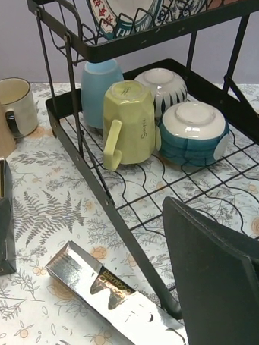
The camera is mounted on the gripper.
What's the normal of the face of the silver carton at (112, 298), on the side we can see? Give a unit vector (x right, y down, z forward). (0.01, -0.66, -0.75)
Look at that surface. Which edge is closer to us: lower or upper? lower
